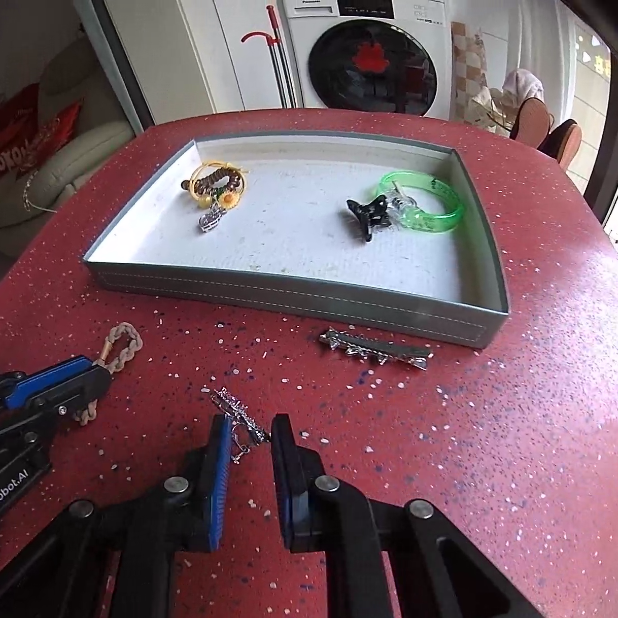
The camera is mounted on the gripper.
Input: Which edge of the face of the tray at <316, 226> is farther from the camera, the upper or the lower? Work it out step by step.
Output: Normal (right, down, forward): x=-0.06, y=-0.59, z=-0.80
Result: The upper edge.
